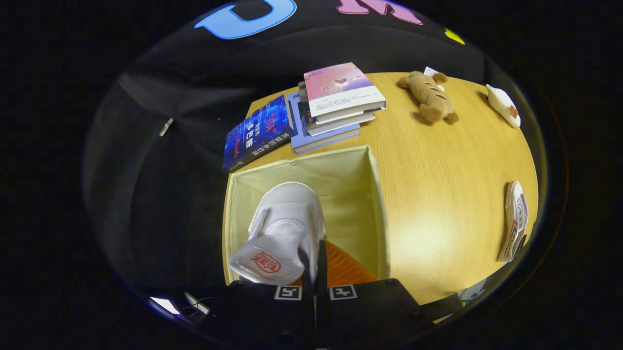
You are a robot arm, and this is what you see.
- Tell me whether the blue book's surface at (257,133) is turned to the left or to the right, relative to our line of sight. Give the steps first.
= Normal (right, down, forward): [-0.45, -0.28, -0.85]
Result: To the left
